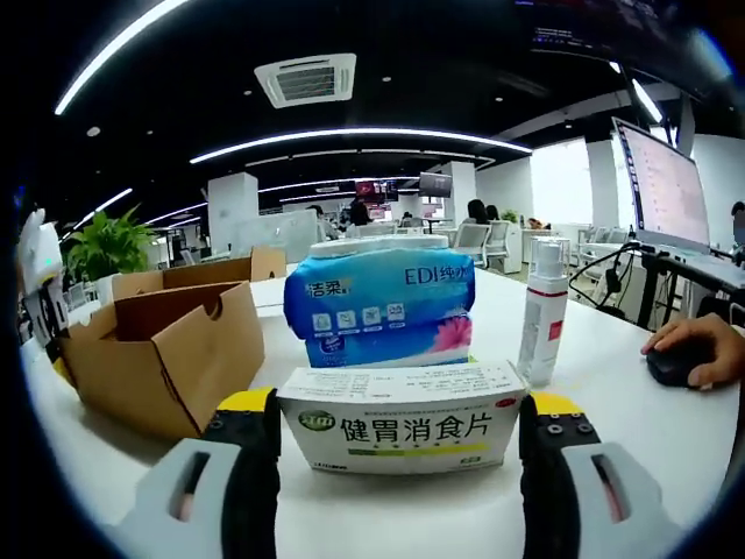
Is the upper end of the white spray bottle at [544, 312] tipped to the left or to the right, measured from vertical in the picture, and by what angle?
7 deg right.

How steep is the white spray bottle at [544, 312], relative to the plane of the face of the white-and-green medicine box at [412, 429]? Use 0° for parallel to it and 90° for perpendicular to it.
4 deg.

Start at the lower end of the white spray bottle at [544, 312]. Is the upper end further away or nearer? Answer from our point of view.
Nearer.

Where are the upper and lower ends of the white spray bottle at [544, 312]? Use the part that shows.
[548, 236] and [530, 387]

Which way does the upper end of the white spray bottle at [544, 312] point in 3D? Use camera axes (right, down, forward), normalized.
[-0.07, -0.98, -0.17]

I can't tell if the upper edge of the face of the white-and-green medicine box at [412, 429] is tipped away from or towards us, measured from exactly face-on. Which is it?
Towards.

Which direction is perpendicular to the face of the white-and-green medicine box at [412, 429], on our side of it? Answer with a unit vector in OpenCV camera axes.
[-0.13, 0.25, -0.96]

